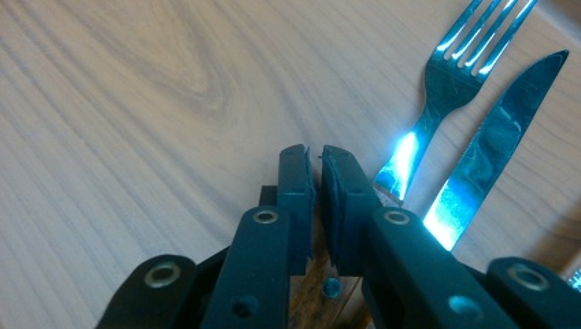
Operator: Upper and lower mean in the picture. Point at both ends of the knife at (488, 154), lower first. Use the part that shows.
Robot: (434, 241) and (554, 47)
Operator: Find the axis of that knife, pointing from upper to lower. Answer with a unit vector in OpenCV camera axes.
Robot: x=-0.61, y=0.76, z=-0.22
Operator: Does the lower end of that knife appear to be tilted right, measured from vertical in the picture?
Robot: no
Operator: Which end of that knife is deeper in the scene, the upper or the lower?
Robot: the upper end
